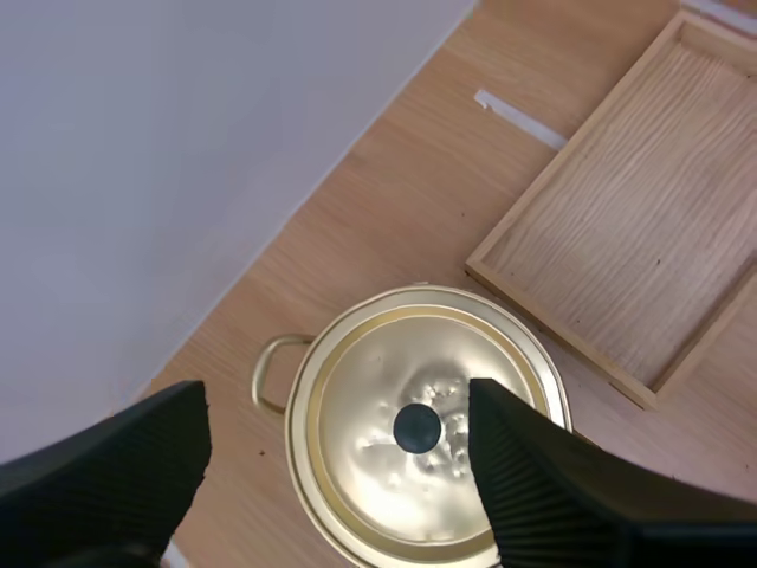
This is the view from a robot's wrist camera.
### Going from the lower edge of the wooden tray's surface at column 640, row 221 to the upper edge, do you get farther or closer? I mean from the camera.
Farther.

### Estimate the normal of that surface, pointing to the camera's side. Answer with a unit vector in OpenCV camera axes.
x=-0.20, y=-0.22, z=-0.95

